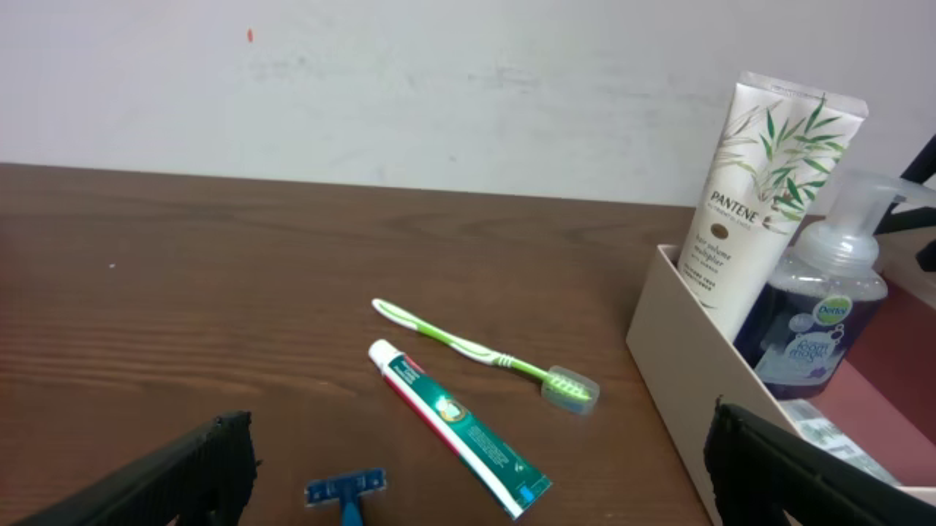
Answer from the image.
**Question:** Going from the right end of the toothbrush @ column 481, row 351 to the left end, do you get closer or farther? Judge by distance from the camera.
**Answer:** Farther

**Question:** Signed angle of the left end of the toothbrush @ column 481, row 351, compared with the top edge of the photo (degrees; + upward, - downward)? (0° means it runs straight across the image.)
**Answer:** 23

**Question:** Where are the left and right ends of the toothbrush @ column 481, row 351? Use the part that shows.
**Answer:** column 370, row 305 and column 596, row 399

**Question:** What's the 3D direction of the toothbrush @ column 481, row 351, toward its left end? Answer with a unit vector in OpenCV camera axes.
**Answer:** [-0.86, -0.29, 0.42]

